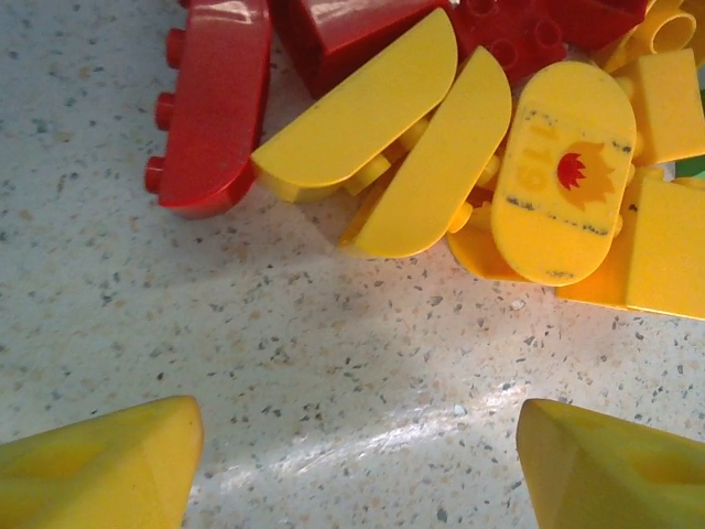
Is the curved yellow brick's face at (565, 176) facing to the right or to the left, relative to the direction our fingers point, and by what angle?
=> 13° to the right
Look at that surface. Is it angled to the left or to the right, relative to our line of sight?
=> to the right
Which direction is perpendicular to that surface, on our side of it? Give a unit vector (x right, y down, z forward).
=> x=0.17, y=0.01, z=-0.98
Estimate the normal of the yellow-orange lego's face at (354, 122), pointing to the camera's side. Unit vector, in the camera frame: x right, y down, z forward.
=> x=0.19, y=0.03, z=-0.98
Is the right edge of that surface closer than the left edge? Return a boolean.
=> false
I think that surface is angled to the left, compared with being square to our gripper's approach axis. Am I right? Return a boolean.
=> false
